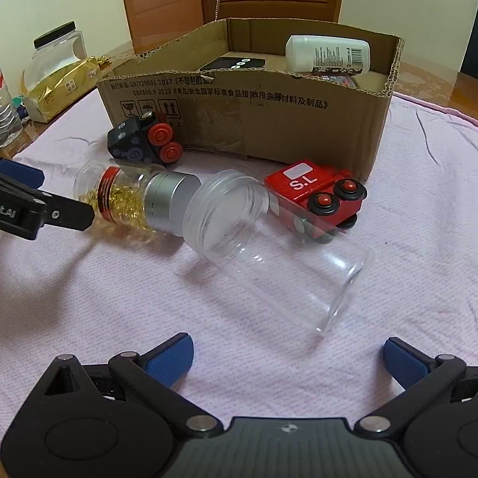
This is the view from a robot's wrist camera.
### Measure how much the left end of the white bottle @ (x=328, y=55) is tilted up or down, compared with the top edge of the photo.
up by 2 degrees

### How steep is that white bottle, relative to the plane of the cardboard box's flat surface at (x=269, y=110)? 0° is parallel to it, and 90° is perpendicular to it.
24 degrees

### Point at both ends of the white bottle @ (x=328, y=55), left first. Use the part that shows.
(x=285, y=55) and (x=370, y=58)

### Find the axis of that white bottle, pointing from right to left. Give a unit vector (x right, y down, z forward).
(-0.99, 0.08, 0.12)

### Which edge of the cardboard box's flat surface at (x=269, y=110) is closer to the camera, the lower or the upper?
upper

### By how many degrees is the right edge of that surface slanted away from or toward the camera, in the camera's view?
toward by 24 degrees

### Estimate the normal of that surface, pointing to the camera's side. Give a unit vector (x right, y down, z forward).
(-0.41, 0.76, -0.51)

